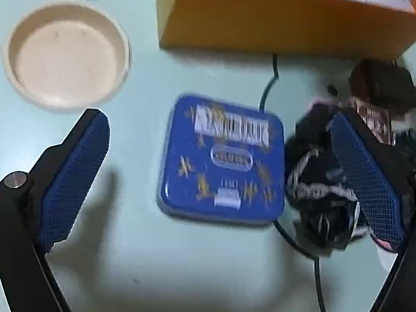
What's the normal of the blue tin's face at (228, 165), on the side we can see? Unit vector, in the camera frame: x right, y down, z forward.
x=0.29, y=-0.29, z=-0.91
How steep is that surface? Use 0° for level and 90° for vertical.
1 degree
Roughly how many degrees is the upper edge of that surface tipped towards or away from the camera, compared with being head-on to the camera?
17 degrees away
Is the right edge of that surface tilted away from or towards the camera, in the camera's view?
away
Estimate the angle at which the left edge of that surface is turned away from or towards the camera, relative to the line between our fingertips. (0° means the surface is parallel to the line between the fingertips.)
18 degrees towards
